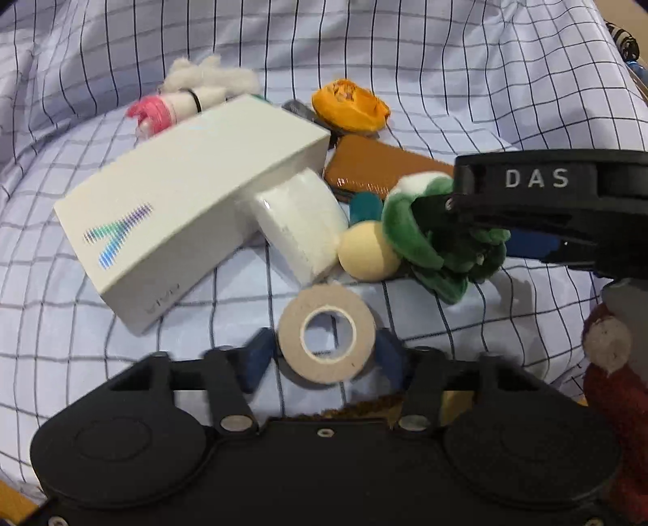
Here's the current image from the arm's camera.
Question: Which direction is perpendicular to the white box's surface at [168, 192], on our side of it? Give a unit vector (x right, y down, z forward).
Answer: [0.16, -0.55, -0.82]

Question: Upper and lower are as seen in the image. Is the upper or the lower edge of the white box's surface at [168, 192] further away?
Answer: Upper.

